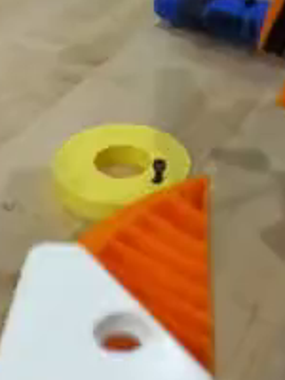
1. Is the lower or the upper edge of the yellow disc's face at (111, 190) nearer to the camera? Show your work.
Normal (right, down, forward): x=-0.01, y=-0.78, z=-0.62
Result: The lower edge.
